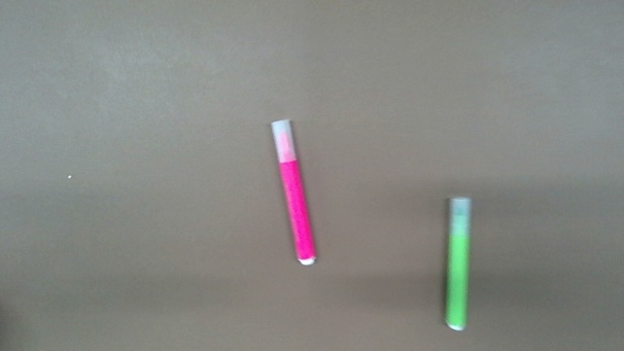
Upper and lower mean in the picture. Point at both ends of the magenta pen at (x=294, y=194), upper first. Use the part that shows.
(x=279, y=120) and (x=308, y=265)

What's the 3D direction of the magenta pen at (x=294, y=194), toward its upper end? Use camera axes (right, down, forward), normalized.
[-0.18, -0.98, -0.09]

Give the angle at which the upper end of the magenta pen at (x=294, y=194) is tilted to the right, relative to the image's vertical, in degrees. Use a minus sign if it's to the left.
-11

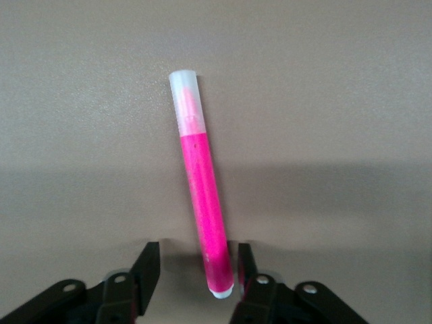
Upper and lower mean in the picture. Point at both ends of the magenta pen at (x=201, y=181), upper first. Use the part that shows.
(x=180, y=70) and (x=223, y=298)

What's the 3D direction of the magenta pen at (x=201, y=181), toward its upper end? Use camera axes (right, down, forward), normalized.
[-0.18, -0.98, -0.03]

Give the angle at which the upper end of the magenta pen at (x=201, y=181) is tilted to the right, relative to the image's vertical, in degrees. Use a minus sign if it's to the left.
-11

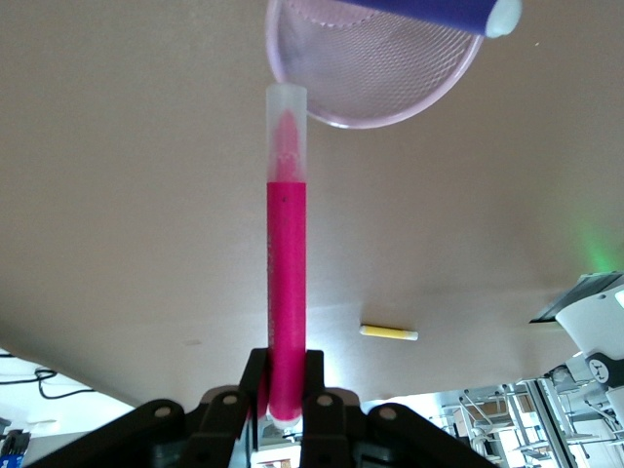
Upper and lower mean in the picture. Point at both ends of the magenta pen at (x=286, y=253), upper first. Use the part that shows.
(x=287, y=84) and (x=286, y=428)

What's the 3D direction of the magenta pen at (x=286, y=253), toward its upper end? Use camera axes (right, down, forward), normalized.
[0.01, -1.00, -0.05]

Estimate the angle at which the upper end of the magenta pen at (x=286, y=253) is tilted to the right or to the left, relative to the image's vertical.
0 degrees

